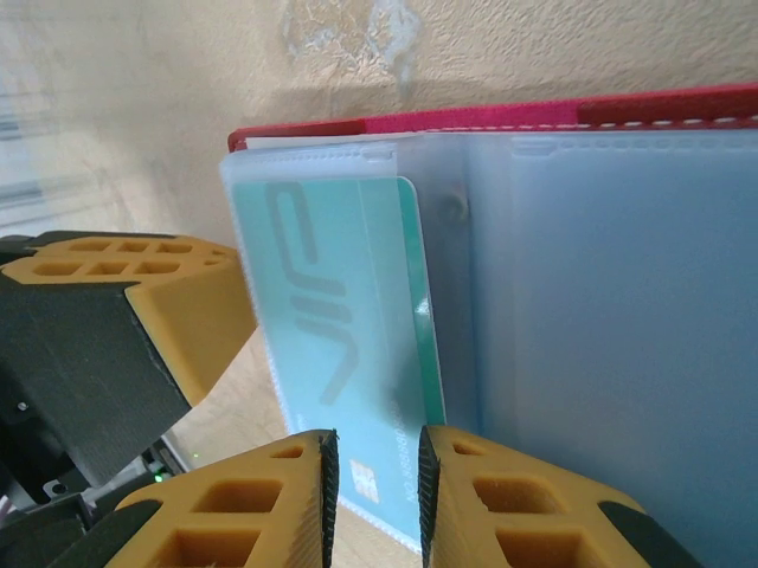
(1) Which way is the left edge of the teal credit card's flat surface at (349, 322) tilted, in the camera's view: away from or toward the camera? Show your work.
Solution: Normal (right, down, forward): x=-0.61, y=0.35, z=-0.71
Result: Away
